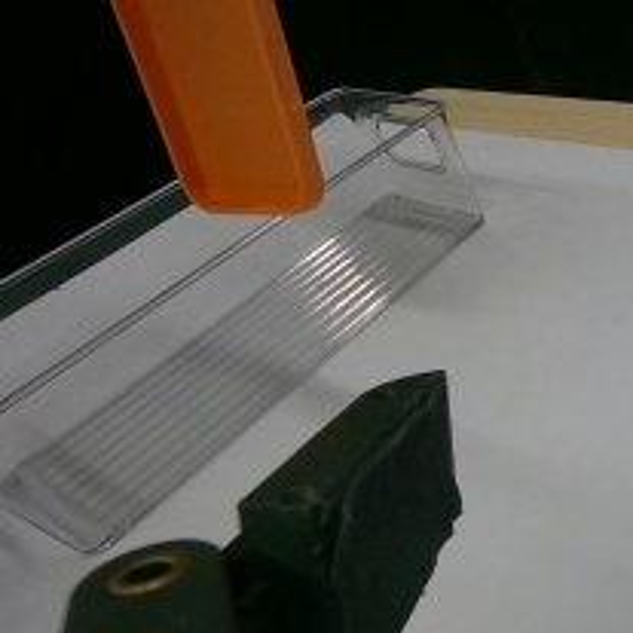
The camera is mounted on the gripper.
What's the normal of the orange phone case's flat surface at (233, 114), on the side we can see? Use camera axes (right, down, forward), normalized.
[-0.73, 0.35, -0.58]
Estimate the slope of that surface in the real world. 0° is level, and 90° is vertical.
68°.
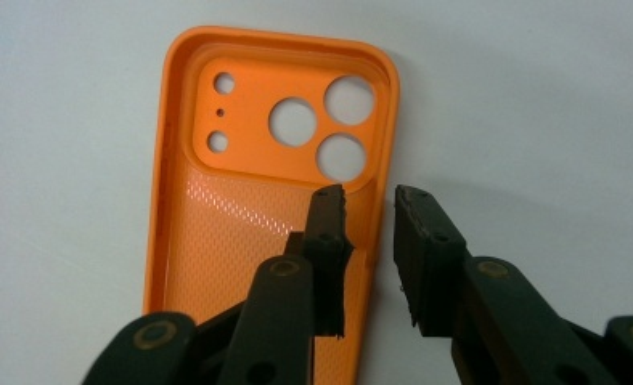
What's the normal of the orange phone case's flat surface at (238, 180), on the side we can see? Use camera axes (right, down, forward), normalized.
[-0.11, 0.10, -0.99]
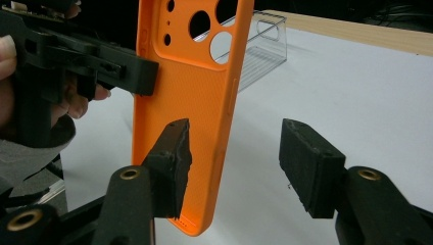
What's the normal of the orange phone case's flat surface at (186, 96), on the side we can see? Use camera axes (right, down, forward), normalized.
[-0.53, 0.14, -0.83]
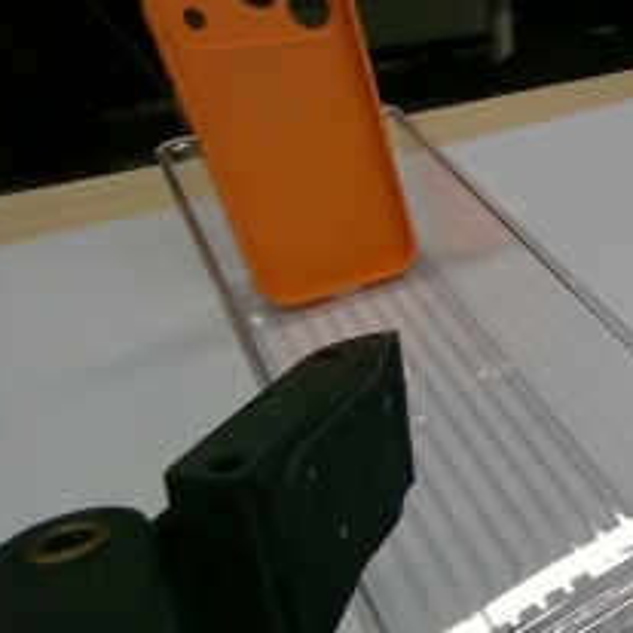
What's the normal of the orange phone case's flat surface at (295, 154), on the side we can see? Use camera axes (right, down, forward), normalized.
[0.17, 0.22, -0.96]
